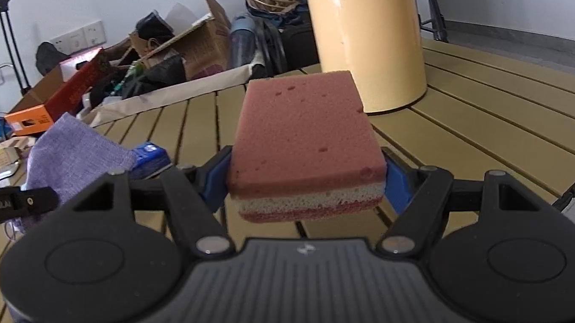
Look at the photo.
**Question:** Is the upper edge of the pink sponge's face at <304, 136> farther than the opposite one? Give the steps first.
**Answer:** Normal (right, down, forward): x=-0.12, y=-0.72, z=-0.68
Result: Yes.

